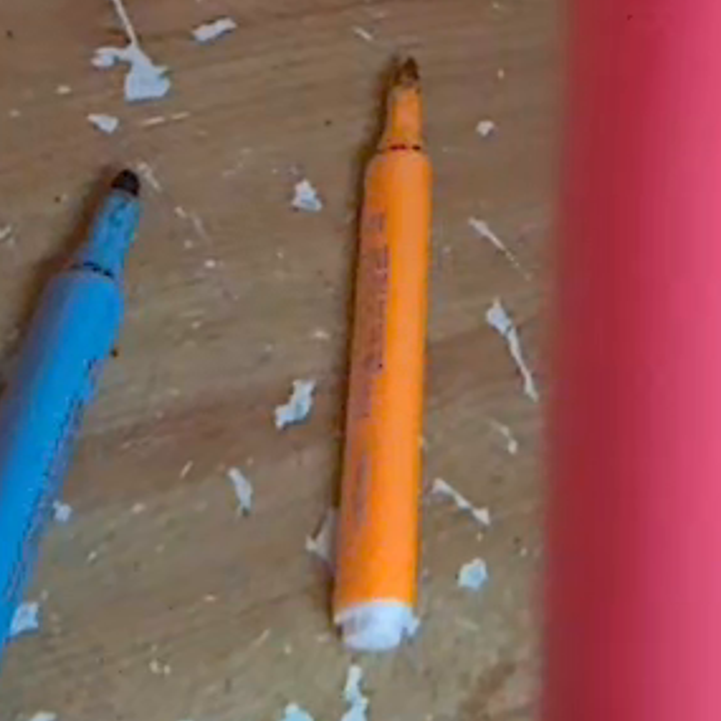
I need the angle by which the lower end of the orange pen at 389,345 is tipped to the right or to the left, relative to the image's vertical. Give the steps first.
Ends: lower 373,651; upper 403,61
Result: 3° to the left

